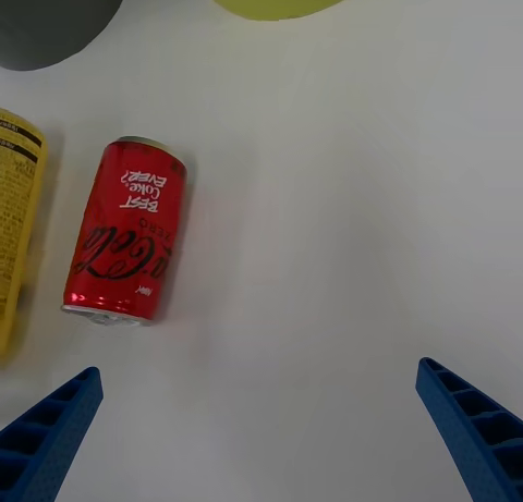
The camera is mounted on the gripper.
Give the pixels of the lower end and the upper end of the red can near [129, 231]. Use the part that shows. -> [106, 323] and [152, 141]
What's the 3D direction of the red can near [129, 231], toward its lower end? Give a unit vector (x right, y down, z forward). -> x=-0.16, y=0.95, z=-0.28
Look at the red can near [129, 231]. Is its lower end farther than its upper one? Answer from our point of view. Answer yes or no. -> No
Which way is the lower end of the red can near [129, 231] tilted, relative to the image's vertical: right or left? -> Left
